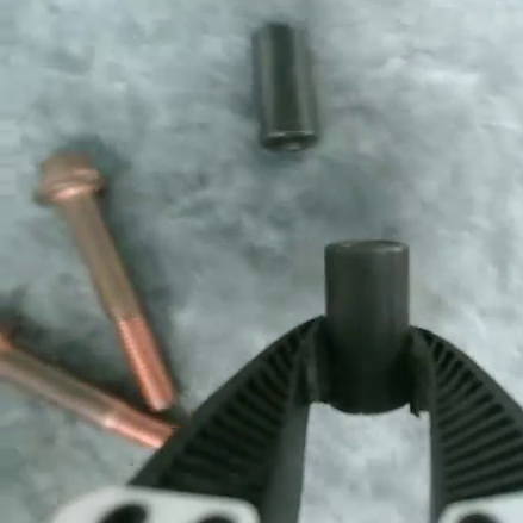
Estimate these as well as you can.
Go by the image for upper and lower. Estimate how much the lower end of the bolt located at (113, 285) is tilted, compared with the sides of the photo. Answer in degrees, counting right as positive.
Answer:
24
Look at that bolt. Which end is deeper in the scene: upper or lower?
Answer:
Upper
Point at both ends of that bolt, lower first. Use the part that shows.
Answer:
(167, 408) and (56, 155)
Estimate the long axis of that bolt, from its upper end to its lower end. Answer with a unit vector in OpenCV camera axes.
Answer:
[0.40, 0.91, -0.09]
